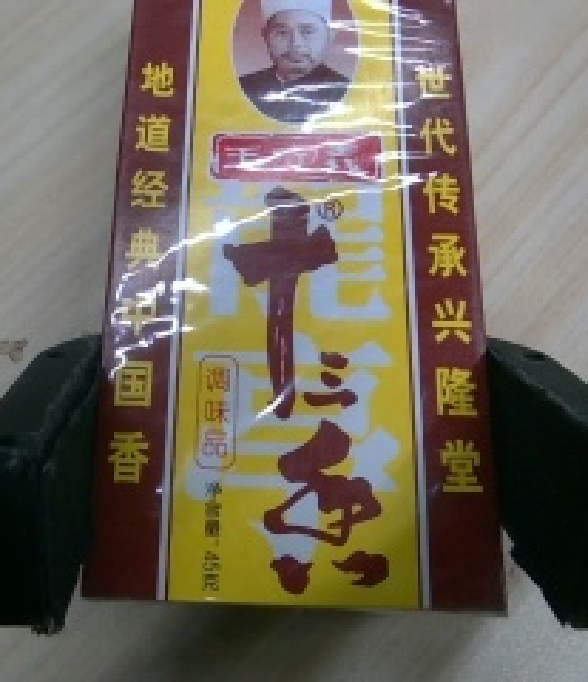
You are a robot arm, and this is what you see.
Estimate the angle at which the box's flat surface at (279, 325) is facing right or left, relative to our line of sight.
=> right by 3°
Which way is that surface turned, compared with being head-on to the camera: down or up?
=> up
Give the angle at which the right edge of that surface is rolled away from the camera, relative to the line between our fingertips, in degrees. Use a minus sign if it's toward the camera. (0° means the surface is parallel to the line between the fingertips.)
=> -1
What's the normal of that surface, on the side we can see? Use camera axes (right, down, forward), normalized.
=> [0.07, -0.25, -0.97]
